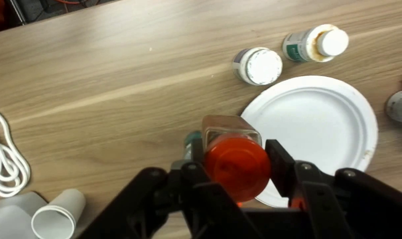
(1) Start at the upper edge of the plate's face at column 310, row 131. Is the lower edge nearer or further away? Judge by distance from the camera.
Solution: Further away.
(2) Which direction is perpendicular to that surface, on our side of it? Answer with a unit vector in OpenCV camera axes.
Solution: (0.02, 0.28, -0.96)
